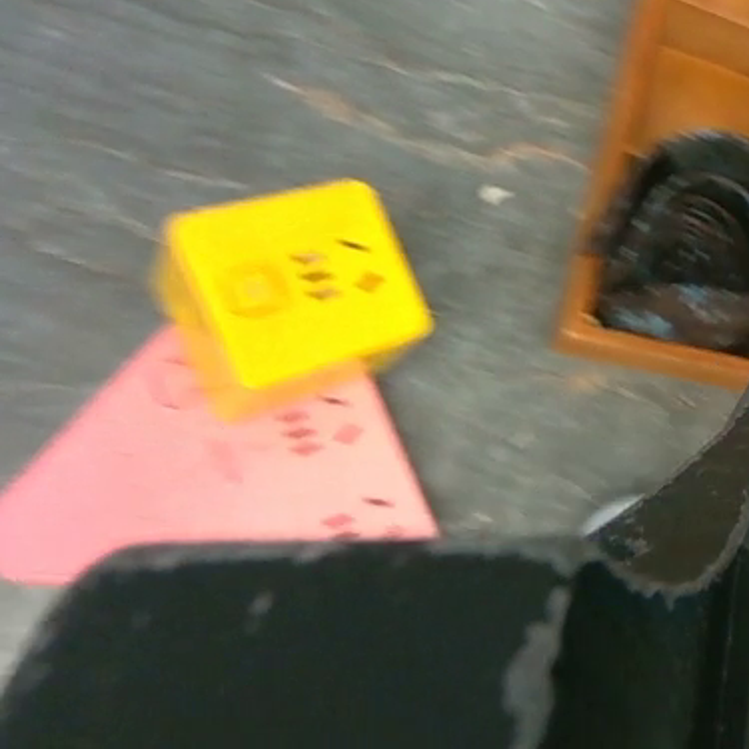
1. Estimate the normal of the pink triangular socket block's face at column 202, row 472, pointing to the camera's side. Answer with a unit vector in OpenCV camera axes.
[0.17, -0.17, -0.97]
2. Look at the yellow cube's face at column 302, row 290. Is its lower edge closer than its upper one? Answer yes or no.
Yes.
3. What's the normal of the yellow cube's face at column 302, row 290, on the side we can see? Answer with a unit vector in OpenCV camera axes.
[0.19, -0.21, -0.96]
